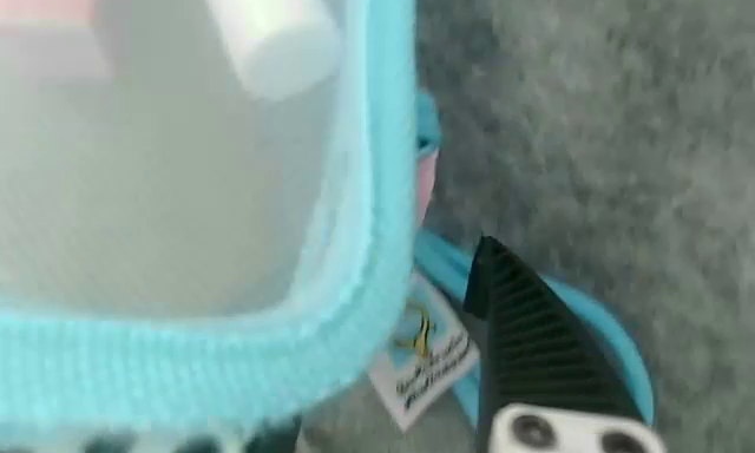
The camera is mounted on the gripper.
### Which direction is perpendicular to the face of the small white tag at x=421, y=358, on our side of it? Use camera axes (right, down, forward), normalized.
x=0.02, y=-0.01, z=-1.00

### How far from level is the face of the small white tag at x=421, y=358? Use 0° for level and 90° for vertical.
1°

